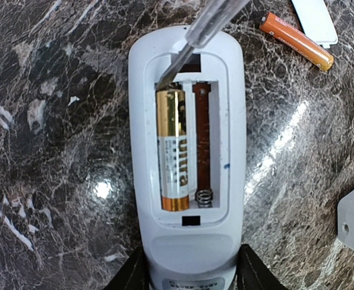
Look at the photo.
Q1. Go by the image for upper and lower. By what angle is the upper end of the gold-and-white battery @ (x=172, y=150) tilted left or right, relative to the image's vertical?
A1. 3° left

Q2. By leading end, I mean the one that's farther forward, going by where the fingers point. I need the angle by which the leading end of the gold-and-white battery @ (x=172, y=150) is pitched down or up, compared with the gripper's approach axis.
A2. 74° up

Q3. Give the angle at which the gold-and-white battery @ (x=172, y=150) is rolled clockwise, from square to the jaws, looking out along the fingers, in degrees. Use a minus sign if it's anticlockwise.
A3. -1

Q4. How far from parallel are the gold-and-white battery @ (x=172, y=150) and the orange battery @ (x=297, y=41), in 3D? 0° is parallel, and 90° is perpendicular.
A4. 66°

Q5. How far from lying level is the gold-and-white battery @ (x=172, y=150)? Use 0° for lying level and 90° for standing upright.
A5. 2°

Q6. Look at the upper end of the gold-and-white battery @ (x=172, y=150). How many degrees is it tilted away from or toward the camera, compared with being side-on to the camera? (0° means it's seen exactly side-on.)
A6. 10° toward the camera

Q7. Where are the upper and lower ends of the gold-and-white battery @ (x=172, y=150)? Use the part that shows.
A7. (x=170, y=89) and (x=176, y=211)

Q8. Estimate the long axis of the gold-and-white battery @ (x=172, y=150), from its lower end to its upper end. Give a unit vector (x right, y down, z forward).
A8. (-0.04, -0.99, -0.14)

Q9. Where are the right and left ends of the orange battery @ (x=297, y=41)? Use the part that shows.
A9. (x=331, y=66) and (x=261, y=19)

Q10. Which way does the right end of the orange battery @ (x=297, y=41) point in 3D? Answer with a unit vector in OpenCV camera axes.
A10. (0.93, 0.36, 0.08)

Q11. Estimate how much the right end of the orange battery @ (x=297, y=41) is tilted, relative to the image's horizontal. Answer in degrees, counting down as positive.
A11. 34

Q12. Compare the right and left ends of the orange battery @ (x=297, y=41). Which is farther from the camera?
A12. The right end

